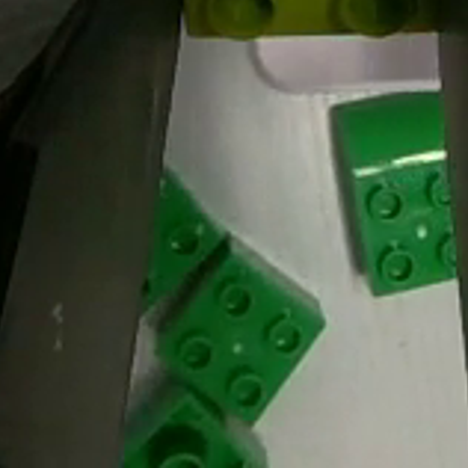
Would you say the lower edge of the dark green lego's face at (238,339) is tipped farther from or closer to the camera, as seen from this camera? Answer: farther from the camera
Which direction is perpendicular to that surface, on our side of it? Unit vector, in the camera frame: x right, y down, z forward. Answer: (0.03, 0.20, -0.98)
